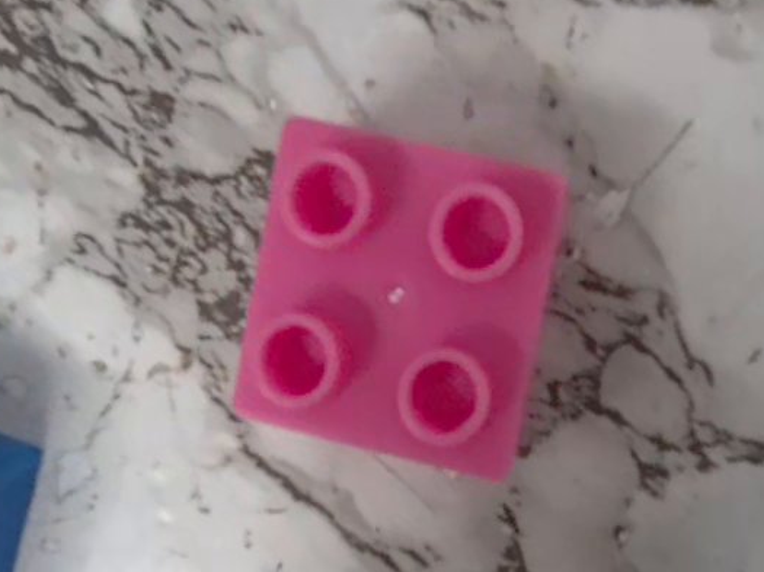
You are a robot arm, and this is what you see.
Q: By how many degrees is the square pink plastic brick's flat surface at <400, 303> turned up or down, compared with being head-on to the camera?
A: Down by 2°.
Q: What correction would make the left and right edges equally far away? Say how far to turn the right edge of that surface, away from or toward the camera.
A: Turn it away from the camera by 12°.
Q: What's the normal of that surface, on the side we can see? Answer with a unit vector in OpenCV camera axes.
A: (-0.23, 0.02, -0.97)
